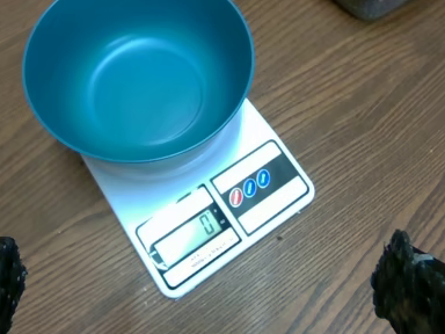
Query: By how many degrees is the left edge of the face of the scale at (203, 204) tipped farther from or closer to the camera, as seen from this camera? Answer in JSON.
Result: {"direction": "closer", "degrees": 4}
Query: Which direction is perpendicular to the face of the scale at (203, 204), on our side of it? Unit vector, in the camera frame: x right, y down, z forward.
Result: x=0.11, y=-0.23, z=-0.97
